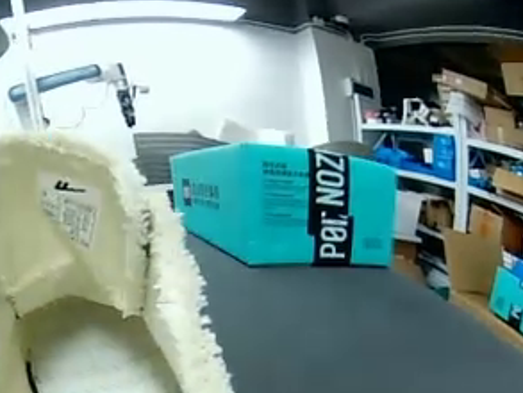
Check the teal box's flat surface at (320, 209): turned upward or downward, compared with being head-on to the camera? down
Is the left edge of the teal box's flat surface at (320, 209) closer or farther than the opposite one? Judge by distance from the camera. closer
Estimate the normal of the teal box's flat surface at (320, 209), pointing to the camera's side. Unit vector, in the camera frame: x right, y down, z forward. [0.43, 0.09, -0.90]
